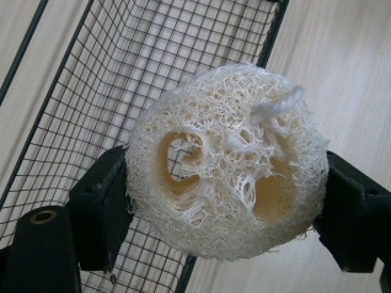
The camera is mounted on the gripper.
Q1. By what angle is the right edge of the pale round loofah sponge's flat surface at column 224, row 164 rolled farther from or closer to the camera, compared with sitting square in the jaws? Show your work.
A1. Normal (right, down, forward): x=0.03, y=0.06, z=-1.00
Line between the fingertips: x=1.00, y=0.00, z=0.01
Result: Farther from the camera by 1 degree.

